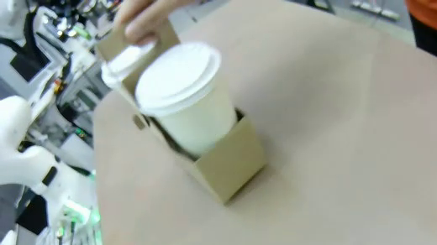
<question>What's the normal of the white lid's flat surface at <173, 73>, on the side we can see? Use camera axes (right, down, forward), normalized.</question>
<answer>(-0.34, -0.55, -0.76)</answer>
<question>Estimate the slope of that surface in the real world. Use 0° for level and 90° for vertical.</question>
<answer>17 deg</answer>
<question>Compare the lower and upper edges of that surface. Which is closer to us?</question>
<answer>The lower edge</answer>
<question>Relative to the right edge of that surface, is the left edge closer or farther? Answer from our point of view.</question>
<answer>Farther</answer>
